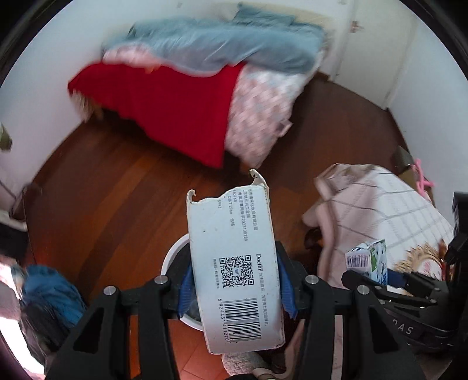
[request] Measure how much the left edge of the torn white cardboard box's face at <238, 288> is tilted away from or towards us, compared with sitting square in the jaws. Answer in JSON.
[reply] {"direction": "away", "degrees": 1}
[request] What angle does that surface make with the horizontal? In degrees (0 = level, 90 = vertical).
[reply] 15 degrees
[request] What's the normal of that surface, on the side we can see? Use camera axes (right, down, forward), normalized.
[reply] (-0.01, -0.31, -0.95)
